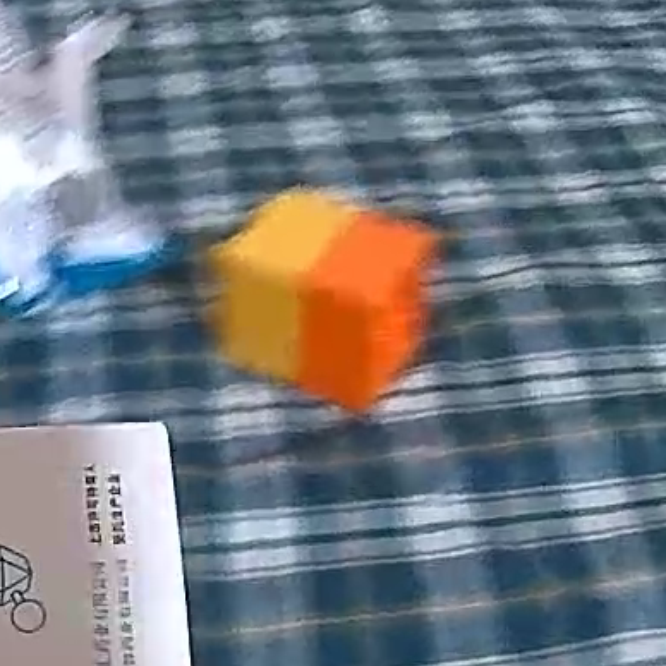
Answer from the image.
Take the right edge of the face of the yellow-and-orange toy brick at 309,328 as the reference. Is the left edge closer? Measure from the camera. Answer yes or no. no
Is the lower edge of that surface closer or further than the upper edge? further
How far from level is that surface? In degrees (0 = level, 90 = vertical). 87 degrees
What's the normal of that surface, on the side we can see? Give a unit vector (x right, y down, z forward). (-0.43, 0.53, -0.73)
